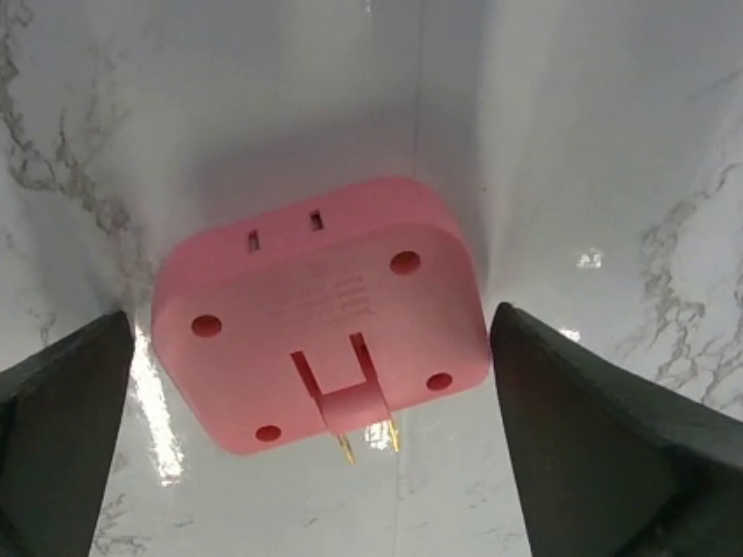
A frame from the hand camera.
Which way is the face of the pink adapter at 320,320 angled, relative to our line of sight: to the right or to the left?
right
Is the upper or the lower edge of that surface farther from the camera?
lower
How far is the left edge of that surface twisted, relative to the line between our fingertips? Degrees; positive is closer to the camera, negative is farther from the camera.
6
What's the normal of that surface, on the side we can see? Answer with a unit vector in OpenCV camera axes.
(0.17, 0.62, -0.77)
